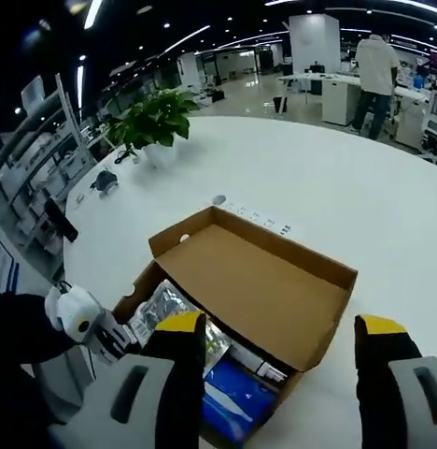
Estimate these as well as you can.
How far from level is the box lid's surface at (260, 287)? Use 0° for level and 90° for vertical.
20 degrees
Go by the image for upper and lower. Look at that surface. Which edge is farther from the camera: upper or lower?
Upper
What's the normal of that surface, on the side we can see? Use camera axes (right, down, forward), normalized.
x=-0.05, y=-0.84, z=-0.54
